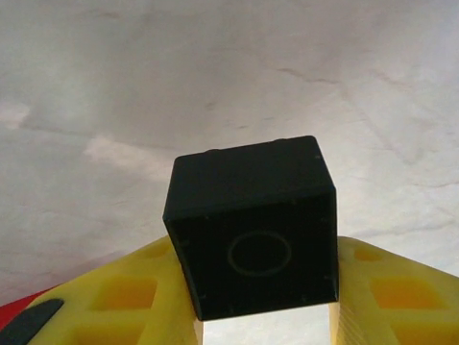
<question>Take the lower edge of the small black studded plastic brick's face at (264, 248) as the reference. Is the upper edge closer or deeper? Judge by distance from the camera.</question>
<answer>Closer</answer>
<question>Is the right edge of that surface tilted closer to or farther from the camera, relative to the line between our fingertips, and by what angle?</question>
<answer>Farther by 4°</answer>
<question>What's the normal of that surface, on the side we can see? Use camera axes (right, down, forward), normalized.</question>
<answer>x=-0.01, y=0.50, z=-0.87</answer>
